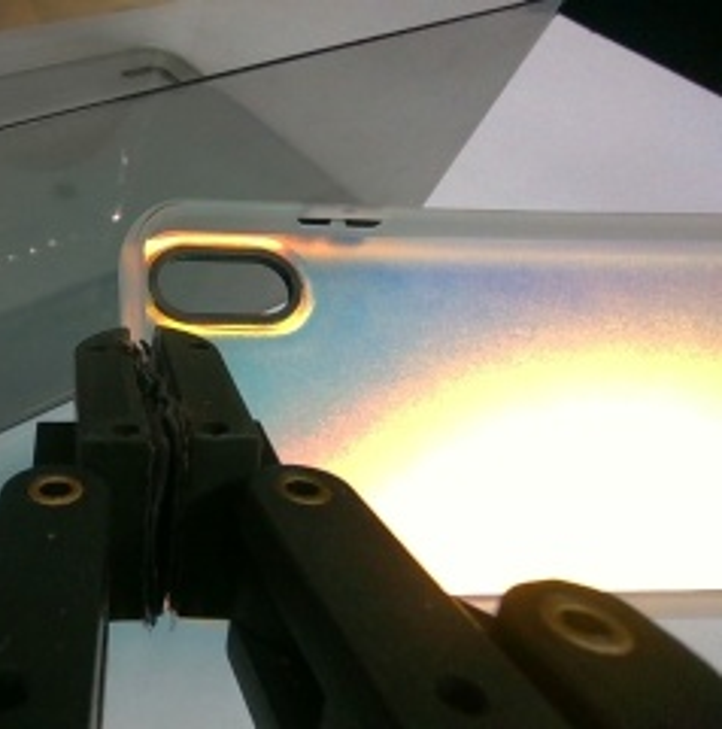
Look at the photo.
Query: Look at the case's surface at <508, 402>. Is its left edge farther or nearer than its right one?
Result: nearer
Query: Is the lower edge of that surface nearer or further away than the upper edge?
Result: nearer
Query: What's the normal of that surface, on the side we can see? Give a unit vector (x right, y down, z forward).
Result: (0.36, -0.37, -0.86)
